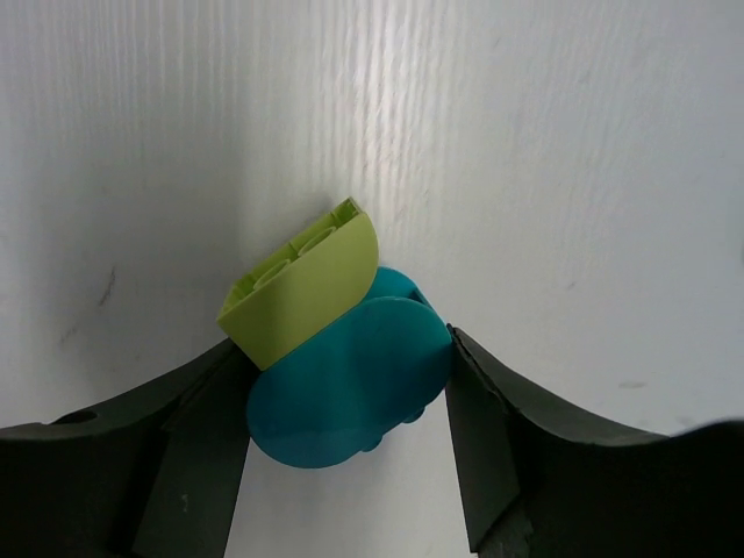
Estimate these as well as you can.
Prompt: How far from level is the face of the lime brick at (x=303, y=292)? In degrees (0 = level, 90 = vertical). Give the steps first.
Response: Normal (right, down, forward): (0.27, 0.27, -0.92)
Up: (0.18, 0.27, -0.95)
Result: 5 deg

